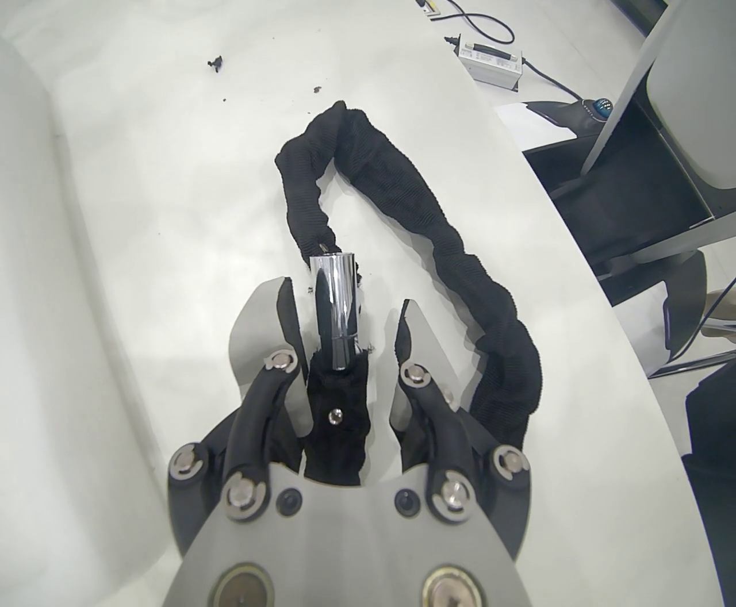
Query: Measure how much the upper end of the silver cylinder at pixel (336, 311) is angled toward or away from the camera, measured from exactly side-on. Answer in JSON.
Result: {"direction": "toward", "degrees": 7}
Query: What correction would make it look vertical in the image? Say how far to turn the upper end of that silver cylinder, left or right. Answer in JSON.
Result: {"turn": "right", "degrees": 4}
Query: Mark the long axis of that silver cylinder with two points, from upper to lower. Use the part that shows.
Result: (332, 253) and (340, 370)
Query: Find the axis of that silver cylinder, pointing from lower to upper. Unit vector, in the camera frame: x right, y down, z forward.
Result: [-0.05, -0.99, -0.10]
